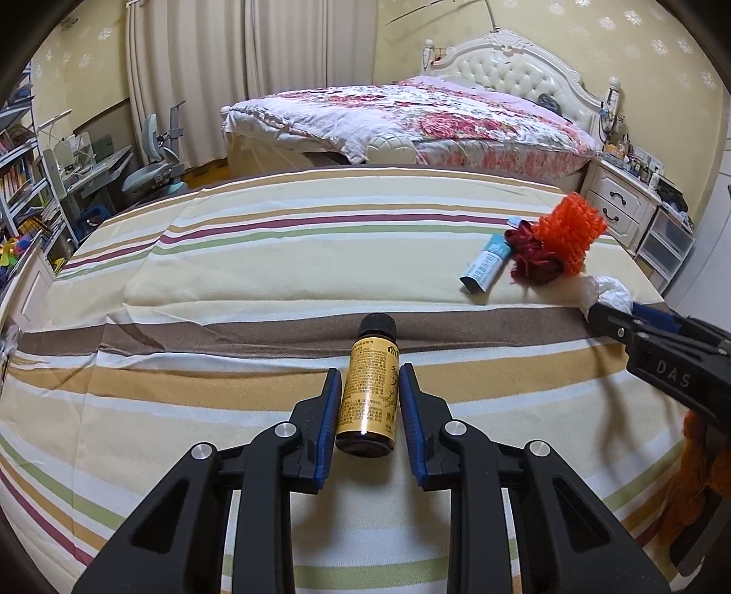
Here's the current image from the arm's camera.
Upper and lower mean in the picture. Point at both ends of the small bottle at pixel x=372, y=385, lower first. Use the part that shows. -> x=362, y=457 and x=381, y=313
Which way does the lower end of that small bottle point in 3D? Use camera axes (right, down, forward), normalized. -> x=-0.13, y=0.65, z=-0.75
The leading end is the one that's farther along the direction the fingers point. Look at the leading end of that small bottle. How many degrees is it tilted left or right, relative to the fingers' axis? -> 8 degrees right
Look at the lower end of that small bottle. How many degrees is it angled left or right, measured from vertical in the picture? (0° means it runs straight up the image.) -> 8 degrees left
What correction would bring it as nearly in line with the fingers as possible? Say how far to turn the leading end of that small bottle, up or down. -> turn it 28 degrees down
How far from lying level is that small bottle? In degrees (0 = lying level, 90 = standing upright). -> 6 degrees
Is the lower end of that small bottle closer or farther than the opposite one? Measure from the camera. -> closer
